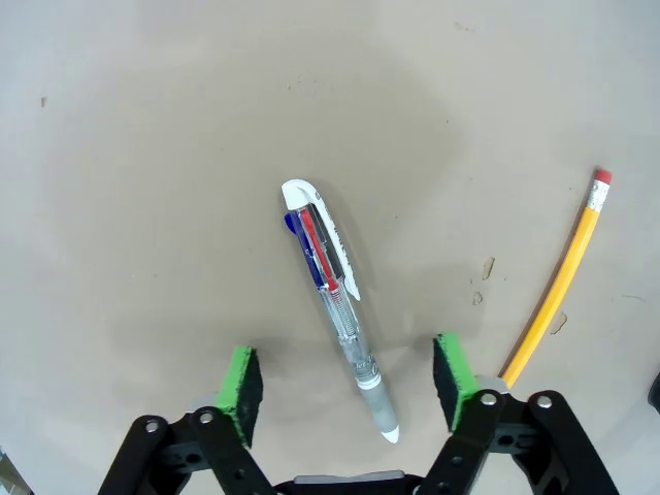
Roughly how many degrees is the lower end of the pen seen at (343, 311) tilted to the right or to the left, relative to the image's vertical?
right by 20 deg
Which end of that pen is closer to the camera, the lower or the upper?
upper
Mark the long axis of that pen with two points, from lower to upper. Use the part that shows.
(391, 444) and (296, 178)
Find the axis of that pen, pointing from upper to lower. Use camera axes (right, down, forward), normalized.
[0.30, 0.87, 0.38]
